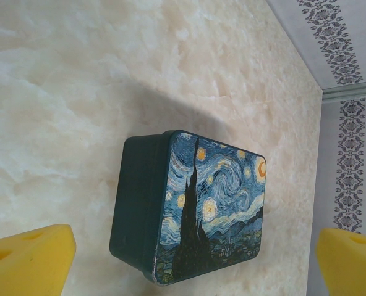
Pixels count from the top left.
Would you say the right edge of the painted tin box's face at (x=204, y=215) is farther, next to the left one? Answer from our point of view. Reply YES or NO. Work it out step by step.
Normal (right, down, forward): [0.70, -0.02, -0.72]
Result: YES
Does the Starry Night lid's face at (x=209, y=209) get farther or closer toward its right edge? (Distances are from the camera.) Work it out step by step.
Normal (right, down, forward): [0.70, -0.01, -0.72]
Result: farther
